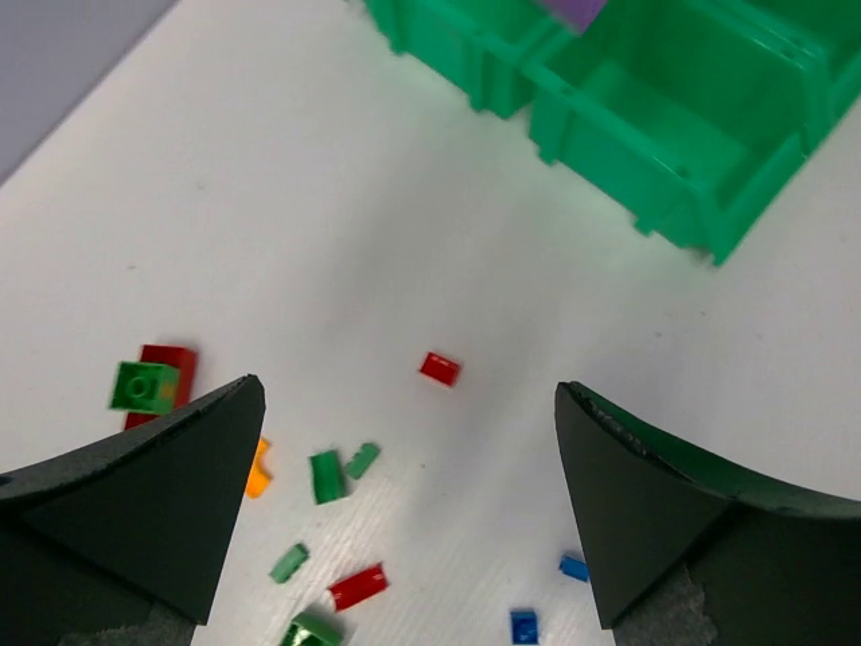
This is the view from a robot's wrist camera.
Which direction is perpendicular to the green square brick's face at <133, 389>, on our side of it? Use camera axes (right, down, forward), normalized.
[0.00, -0.27, -0.96]

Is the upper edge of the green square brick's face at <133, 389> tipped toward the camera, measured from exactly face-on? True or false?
False

